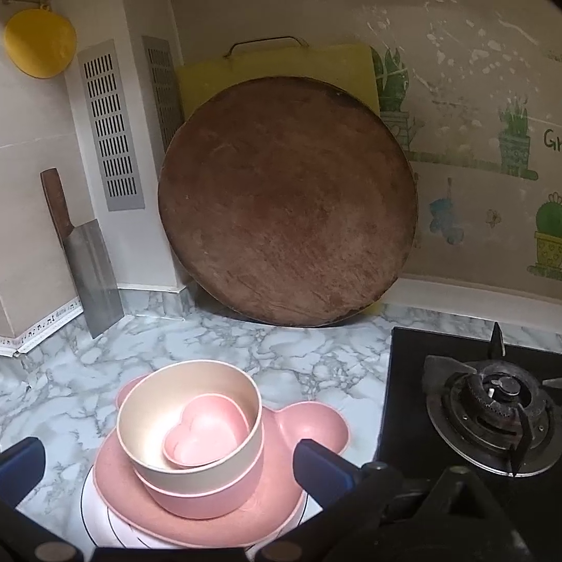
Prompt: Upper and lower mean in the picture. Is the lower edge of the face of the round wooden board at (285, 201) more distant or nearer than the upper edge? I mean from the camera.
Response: More distant

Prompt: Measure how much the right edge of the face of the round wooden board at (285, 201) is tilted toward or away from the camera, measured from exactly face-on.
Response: 9 degrees toward

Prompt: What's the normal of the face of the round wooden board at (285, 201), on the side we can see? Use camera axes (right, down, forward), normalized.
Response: [-0.17, 0.43, -0.89]

